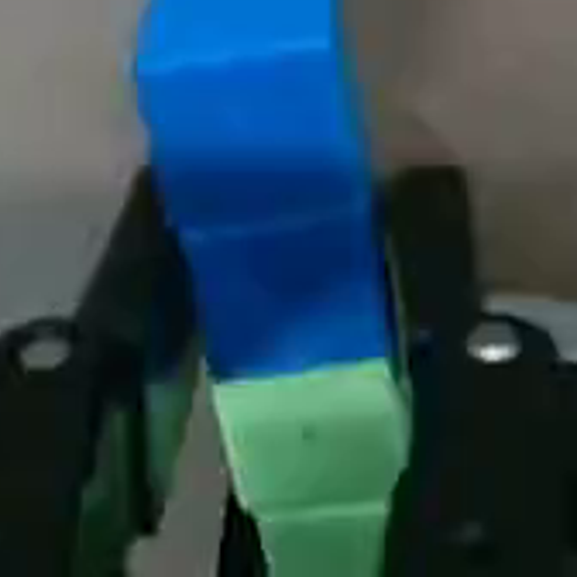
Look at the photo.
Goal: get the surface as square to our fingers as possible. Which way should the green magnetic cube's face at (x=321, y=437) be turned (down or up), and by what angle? Turn it 7 deg up.
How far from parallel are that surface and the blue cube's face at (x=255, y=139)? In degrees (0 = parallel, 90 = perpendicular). 3 deg.
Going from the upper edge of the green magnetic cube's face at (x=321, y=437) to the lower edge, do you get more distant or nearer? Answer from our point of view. More distant.
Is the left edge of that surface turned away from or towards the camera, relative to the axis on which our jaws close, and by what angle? 3 deg towards.
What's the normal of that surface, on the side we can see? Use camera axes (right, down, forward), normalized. x=-0.01, y=0.57, z=-0.82
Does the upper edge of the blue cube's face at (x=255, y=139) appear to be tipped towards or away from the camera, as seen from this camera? Towards.
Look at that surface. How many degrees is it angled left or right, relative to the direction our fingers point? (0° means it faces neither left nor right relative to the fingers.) 5 deg right.
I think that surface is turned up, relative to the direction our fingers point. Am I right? Nope.
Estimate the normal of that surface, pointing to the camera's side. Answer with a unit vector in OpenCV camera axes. x=0.01, y=0.61, z=-0.79
